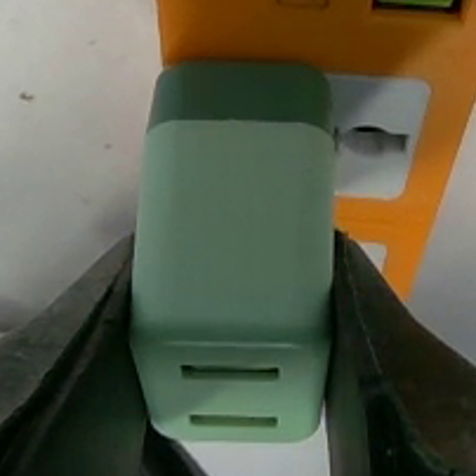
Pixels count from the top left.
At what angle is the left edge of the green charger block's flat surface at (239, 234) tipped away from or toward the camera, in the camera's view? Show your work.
Normal (right, down, forward): x=-0.05, y=-0.22, z=-0.97
Result: 3 deg away
